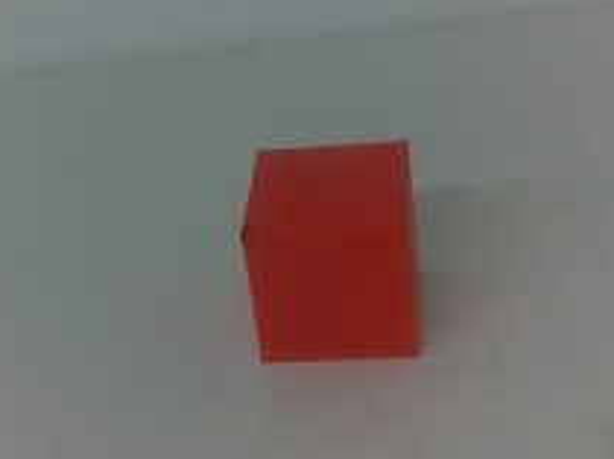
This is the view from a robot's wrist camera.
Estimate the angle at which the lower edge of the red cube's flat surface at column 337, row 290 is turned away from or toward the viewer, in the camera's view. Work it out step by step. Normal (right, down, forward): [-0.04, 0.57, -0.82]
Result: Away from the viewer by 37 deg
